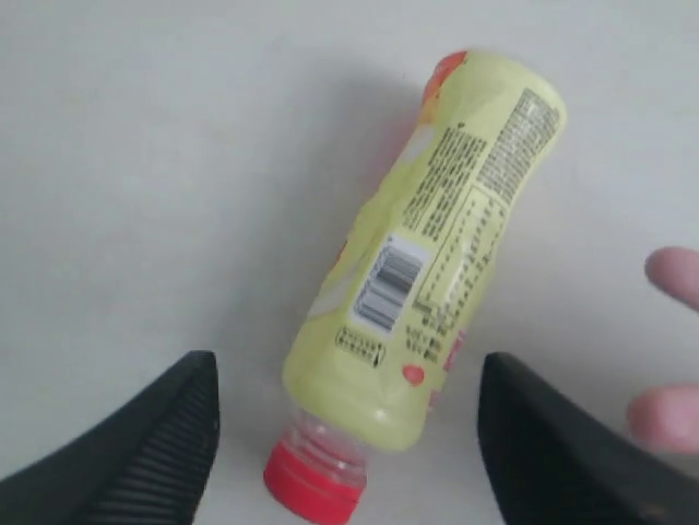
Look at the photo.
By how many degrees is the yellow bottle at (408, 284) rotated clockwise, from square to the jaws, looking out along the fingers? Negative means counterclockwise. 27
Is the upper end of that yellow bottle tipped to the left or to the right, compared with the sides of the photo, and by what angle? 25 degrees right
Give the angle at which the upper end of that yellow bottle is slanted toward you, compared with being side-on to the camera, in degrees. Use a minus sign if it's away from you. -7
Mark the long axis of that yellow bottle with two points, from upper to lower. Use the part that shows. (513, 60) and (302, 515)
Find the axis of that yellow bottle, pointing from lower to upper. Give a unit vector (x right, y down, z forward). (0.43, -0.90, 0.10)
